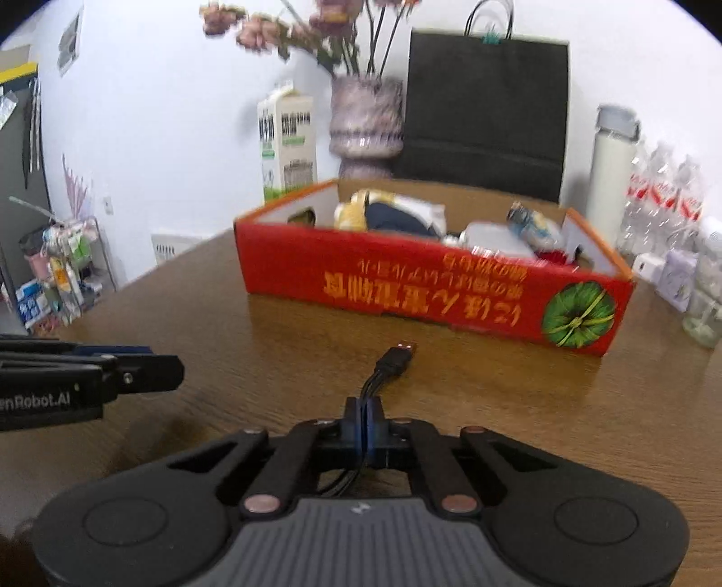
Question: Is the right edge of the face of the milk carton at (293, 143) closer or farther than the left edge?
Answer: farther

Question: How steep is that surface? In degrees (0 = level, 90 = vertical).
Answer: 89°

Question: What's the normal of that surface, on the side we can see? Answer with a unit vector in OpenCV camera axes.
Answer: (0.62, 0.36, -0.70)

